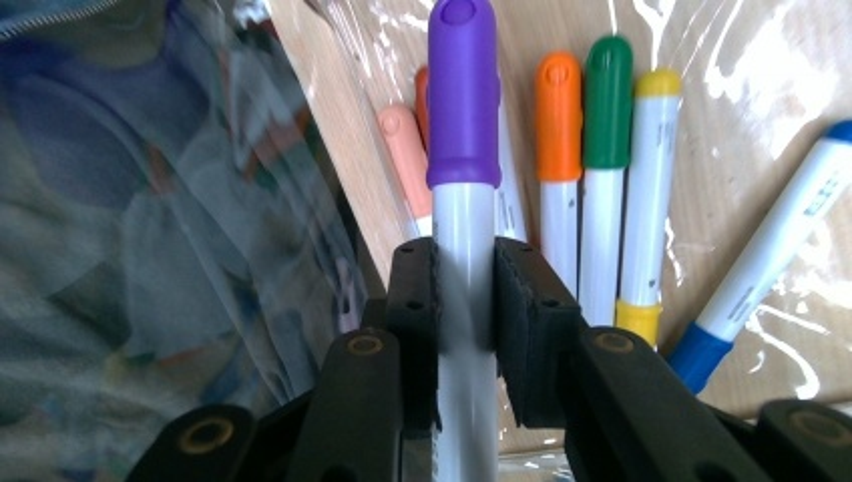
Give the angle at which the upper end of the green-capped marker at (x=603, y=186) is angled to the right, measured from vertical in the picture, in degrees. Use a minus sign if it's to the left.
3
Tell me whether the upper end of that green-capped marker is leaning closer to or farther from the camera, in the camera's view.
Closer.
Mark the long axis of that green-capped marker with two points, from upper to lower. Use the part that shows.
(x=611, y=36) and (x=594, y=324)
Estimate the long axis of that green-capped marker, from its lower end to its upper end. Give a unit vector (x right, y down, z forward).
x=-0.05, y=-0.96, z=-0.28
